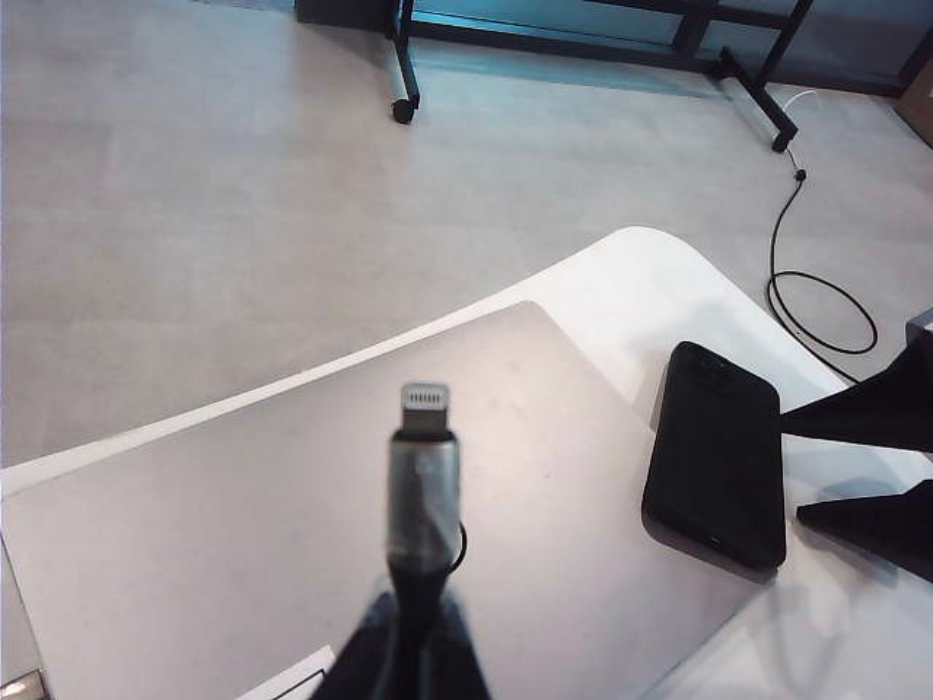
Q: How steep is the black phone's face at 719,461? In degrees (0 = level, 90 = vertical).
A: 9°
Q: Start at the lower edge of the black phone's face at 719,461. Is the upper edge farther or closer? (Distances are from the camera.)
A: Farther
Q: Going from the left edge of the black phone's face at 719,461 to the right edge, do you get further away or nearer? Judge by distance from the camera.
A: Further away
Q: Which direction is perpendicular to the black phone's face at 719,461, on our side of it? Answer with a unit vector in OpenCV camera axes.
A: x=0.34, y=-0.67, z=-0.65
